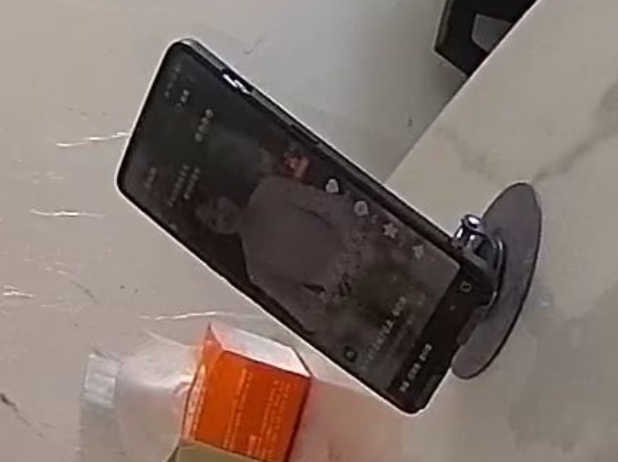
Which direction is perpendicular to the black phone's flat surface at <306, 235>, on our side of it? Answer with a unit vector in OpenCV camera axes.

[-0.45, 0.35, -0.82]

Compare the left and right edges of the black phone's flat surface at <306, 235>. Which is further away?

Left

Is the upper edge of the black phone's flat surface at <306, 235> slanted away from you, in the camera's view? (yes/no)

No

